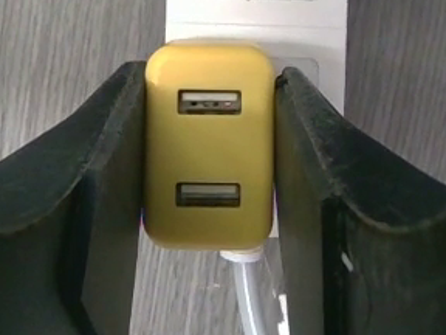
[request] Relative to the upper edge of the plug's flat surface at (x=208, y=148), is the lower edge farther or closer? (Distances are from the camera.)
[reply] Farther.
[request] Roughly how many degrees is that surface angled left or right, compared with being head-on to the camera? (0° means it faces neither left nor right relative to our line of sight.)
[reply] 1 degree right.
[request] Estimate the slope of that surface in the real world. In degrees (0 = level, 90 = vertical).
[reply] 11 degrees.
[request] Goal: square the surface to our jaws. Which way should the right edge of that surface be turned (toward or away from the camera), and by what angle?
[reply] Turn it 2 degrees toward the camera.
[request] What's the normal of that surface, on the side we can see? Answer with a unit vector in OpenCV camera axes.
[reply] (0.04, 0.17, -0.98)
